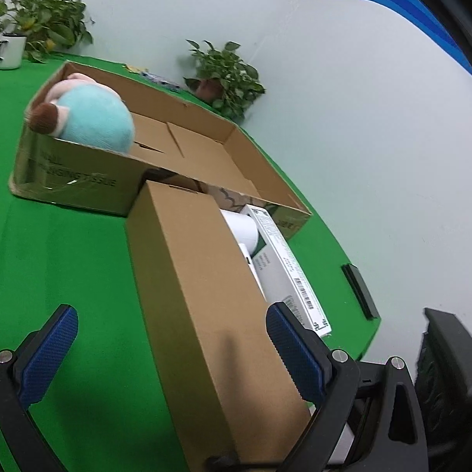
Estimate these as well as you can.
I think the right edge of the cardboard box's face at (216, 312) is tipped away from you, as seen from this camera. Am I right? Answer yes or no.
Yes
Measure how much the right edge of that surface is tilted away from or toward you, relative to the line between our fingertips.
Away from me by 23 degrees
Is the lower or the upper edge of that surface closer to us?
The lower edge
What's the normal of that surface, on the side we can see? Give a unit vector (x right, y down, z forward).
(0.56, -0.64, -0.52)
